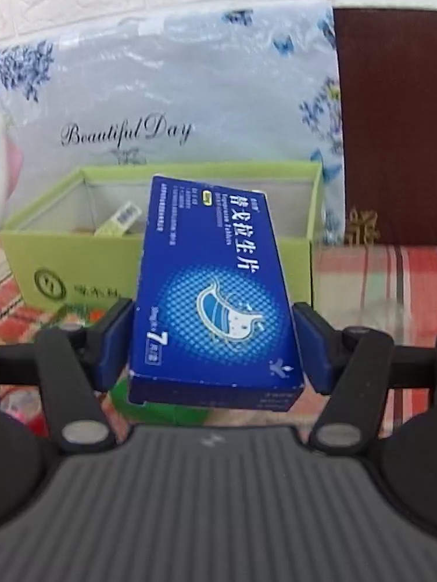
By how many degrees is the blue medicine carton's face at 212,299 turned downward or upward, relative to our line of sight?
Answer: Up by 40 degrees.
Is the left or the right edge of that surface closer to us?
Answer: Left.
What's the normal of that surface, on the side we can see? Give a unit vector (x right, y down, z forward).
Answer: (0.16, -0.65, -0.74)
